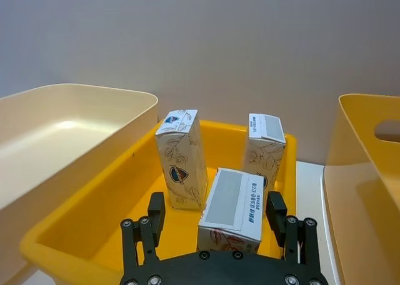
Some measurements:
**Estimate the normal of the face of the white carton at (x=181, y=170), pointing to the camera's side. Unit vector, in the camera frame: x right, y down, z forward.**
(-0.10, 0.48, -0.87)

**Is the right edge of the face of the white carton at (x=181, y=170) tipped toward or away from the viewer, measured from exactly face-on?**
Toward the viewer.

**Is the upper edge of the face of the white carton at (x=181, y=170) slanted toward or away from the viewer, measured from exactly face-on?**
Toward the viewer.

